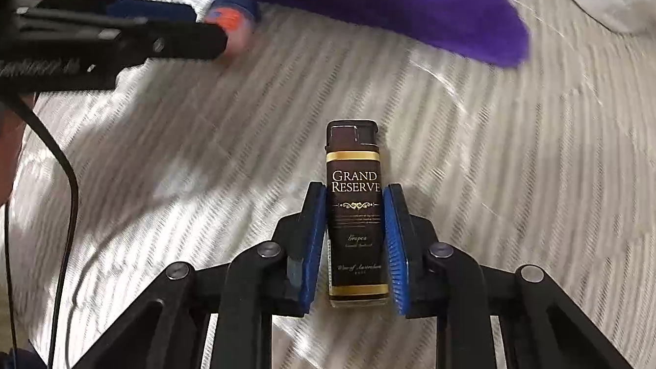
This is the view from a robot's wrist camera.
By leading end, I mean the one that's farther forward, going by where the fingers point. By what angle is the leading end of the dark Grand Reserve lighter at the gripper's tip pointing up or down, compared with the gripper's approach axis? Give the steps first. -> Ends: upper 351,120; lower 360,304
Axis, lower to upper (right, down, forward): x=-0.02, y=-0.97, z=0.23
Fingers: x=0.08, y=-0.47, z=0.88
Result: 49 degrees up
